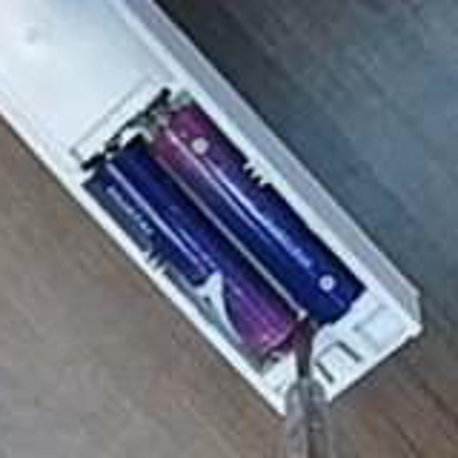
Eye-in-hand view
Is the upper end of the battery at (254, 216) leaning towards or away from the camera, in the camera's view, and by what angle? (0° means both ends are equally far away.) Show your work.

Ends: upper (164, 118); lower (346, 312)
Axis, lower to upper (right, down, forward): [-0.68, -0.73, -0.08]
Result: towards by 5°

